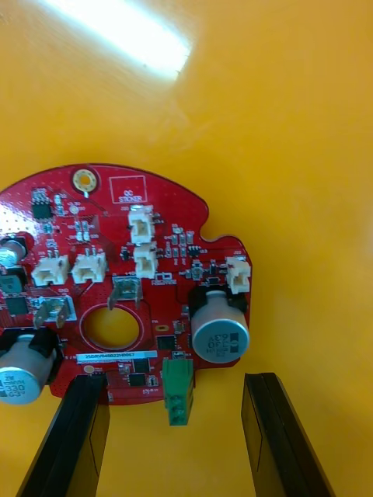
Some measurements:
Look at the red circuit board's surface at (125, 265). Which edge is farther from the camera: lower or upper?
the lower edge
